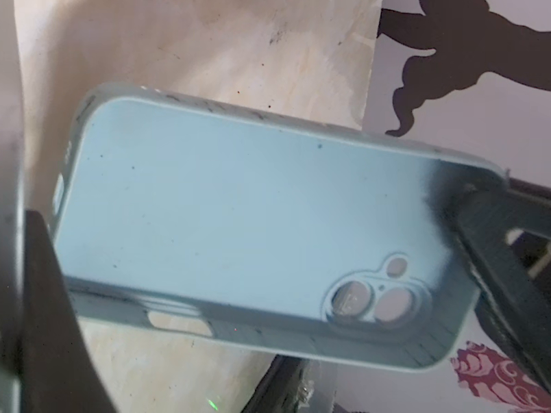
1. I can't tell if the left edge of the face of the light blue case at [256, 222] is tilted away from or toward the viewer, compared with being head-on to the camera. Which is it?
Toward the viewer
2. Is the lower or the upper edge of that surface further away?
The lower edge
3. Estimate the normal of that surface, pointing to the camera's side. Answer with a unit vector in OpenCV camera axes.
[0.49, 0.57, -0.66]
